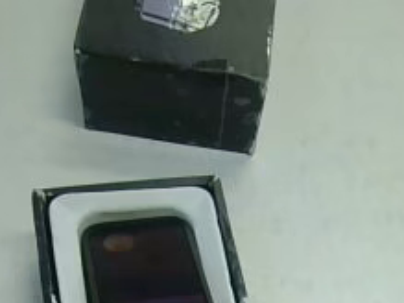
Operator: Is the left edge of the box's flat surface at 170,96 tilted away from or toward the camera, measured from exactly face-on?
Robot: Away from the camera
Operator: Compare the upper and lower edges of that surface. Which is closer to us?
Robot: The upper edge
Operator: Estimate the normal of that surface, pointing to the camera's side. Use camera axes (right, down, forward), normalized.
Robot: x=-0.12, y=0.64, z=-0.76
